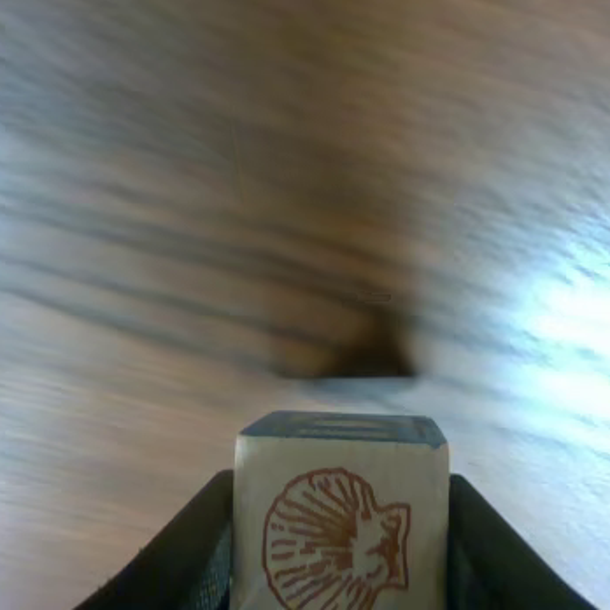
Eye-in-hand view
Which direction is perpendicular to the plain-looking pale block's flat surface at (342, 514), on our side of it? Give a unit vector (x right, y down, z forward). x=-0.10, y=0.00, z=-1.00
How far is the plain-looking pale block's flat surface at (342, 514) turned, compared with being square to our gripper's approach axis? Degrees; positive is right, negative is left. -2
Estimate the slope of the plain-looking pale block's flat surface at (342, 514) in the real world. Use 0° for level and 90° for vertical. 39°
